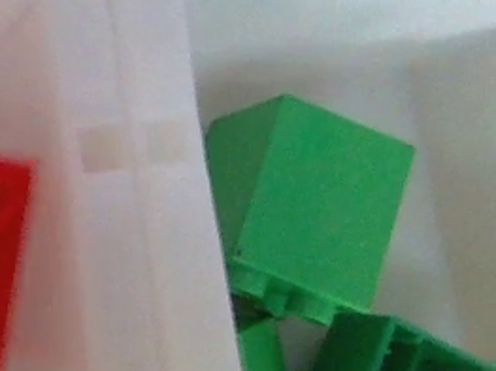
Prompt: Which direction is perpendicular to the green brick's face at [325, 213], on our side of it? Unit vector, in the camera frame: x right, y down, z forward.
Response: [0.49, -0.10, -0.86]

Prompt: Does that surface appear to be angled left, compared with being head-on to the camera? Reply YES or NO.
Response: NO

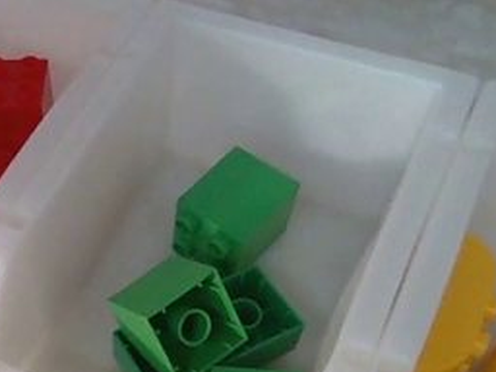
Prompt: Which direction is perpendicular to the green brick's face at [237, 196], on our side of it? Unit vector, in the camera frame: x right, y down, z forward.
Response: [0.12, -0.61, -0.78]

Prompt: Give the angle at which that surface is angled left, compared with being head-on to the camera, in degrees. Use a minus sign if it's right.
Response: -8

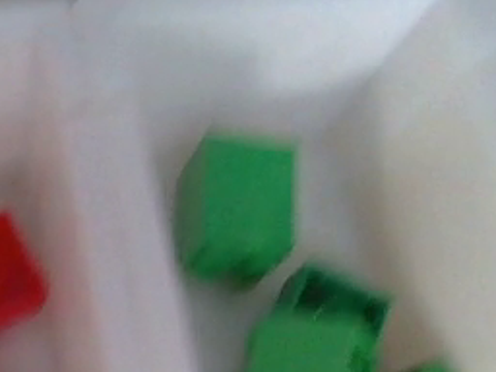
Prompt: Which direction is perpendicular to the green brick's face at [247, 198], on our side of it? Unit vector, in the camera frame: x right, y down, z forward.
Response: [0.34, -0.41, -0.85]

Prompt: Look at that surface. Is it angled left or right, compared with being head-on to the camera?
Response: right

